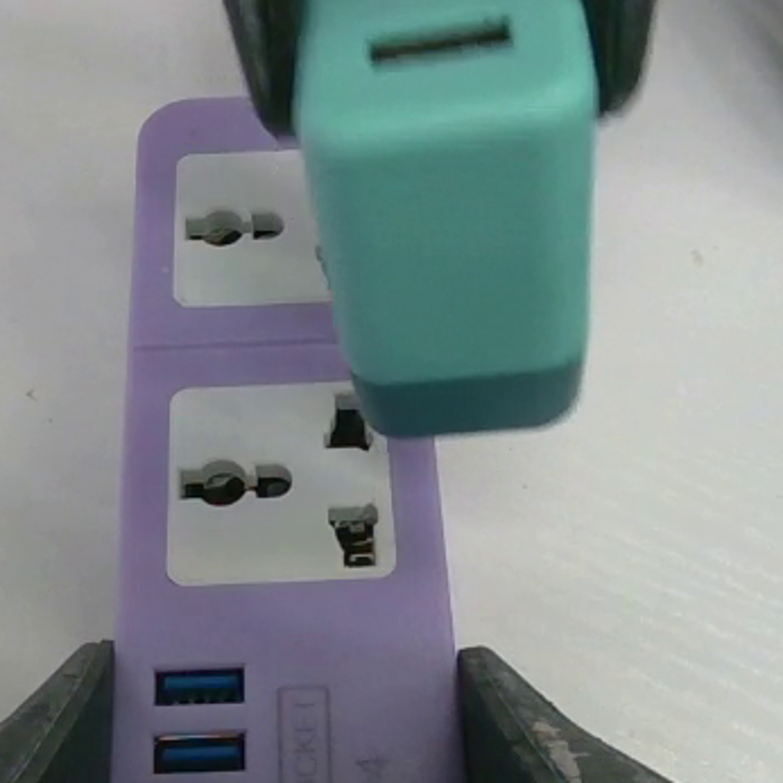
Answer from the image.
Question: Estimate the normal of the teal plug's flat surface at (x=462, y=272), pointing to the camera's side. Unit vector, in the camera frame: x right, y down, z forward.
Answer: (0.02, 0.78, -0.63)

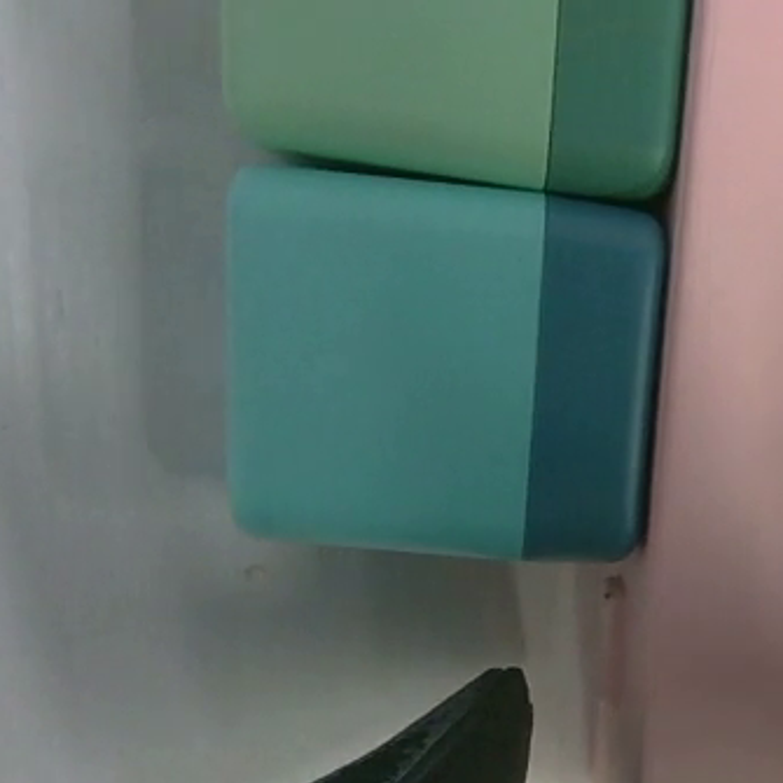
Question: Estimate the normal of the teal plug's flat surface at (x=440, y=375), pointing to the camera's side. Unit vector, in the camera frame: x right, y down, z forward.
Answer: (-0.14, 0.09, -0.99)

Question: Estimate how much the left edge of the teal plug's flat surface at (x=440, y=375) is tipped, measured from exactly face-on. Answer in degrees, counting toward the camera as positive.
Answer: -5

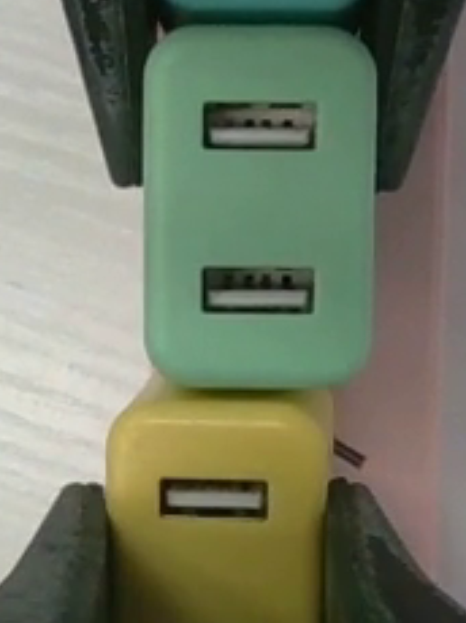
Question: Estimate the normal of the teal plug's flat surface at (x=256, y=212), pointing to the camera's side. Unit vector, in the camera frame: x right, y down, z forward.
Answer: (-0.02, 0.07, -1.00)

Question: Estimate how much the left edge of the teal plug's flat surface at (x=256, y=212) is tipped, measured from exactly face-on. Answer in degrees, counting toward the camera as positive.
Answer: 0

